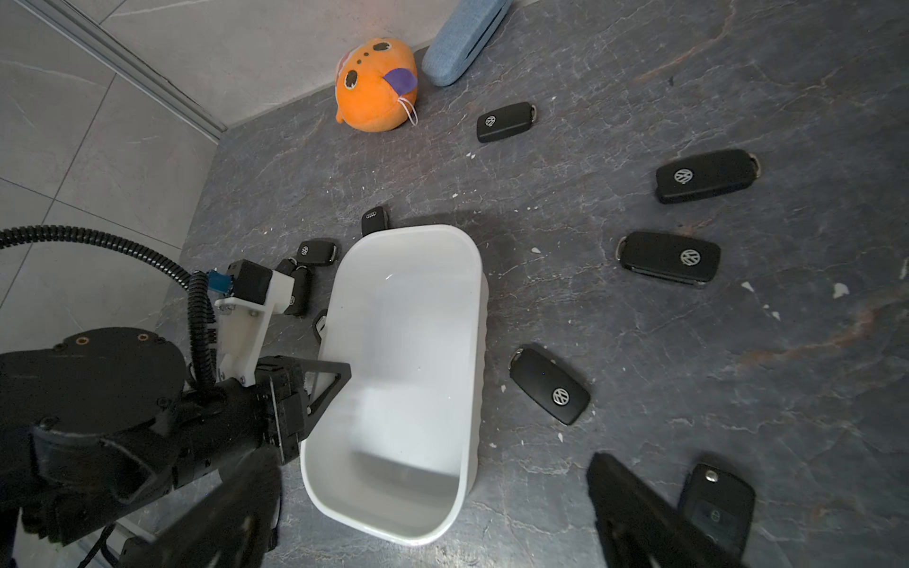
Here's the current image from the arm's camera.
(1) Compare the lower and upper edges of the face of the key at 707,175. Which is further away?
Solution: upper
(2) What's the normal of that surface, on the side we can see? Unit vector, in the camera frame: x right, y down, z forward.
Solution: x=-0.36, y=-0.33, z=-0.87
